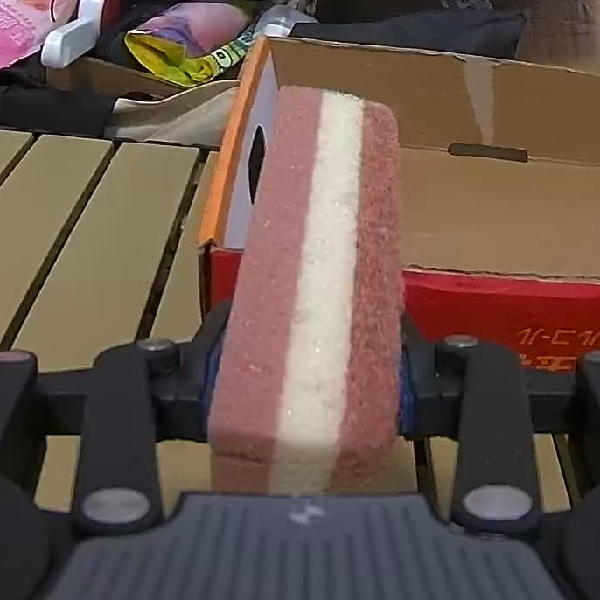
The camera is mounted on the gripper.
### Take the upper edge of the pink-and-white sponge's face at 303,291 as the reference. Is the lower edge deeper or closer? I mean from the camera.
closer

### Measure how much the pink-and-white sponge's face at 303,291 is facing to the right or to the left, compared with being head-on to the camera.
4° to the right

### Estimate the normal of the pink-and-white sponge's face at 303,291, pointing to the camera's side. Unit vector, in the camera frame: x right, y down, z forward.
x=0.05, y=-0.65, z=-0.75

